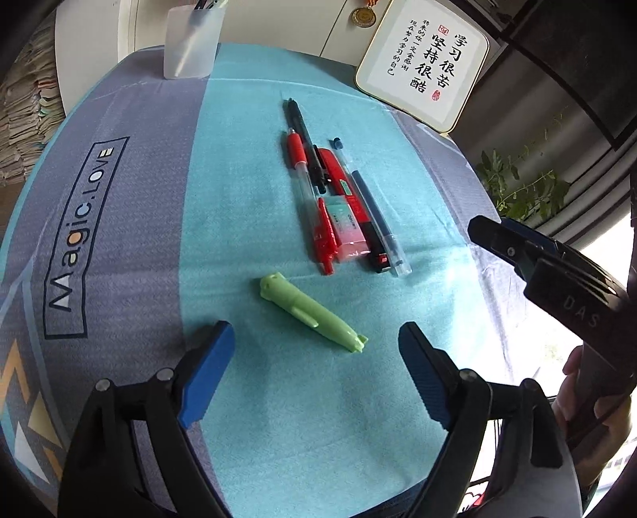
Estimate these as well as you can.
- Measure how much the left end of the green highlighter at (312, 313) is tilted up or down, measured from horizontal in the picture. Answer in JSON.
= {"direction": "up", "degrees": 34}
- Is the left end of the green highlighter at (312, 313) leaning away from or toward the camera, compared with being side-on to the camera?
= toward
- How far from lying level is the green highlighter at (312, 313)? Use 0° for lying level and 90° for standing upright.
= 2 degrees
